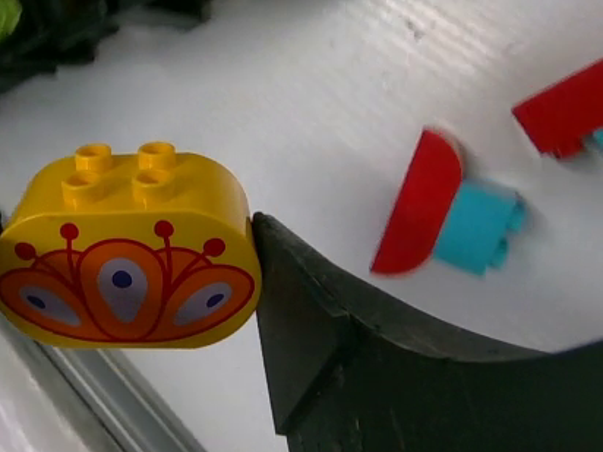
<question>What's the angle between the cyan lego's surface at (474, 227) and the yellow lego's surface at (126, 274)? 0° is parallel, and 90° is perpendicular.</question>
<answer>34 degrees</answer>
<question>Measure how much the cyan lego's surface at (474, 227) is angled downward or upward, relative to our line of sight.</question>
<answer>Downward by 11 degrees</answer>
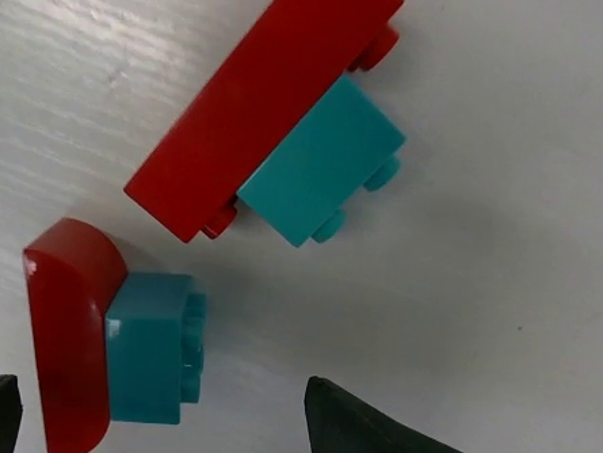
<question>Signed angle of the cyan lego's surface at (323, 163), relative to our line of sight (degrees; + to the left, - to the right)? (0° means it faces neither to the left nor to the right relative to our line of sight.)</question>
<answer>-9</answer>
